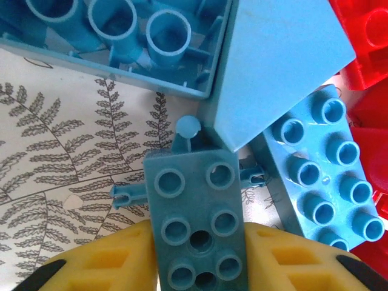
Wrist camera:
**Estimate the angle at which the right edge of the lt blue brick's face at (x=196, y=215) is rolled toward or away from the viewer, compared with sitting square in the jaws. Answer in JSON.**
{"direction": "away", "degrees": 7}

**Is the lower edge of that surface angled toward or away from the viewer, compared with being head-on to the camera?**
Away.

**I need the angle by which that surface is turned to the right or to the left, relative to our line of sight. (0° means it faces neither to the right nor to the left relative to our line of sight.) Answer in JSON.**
{"direction": "right", "degrees": 7}

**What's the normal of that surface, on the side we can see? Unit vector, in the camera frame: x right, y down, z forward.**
(0.10, 0.11, -0.99)

